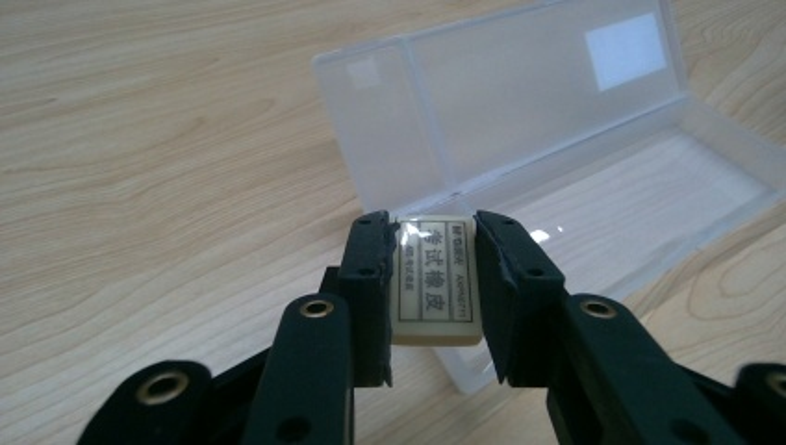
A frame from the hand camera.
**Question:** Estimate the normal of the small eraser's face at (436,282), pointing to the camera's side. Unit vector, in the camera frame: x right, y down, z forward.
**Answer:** [-0.01, -0.59, -0.81]

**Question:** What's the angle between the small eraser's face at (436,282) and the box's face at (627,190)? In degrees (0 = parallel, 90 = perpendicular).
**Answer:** 3°.

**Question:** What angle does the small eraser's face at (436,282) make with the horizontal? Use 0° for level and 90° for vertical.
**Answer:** 3°.

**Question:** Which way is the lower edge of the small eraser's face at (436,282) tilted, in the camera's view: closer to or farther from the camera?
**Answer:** Closer.

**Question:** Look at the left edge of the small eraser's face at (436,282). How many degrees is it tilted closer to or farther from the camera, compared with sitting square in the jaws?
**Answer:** 0°.

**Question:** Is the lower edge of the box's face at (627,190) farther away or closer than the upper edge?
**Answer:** Closer.

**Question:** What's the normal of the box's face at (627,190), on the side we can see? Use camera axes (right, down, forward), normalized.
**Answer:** [0.04, -0.60, -0.80]

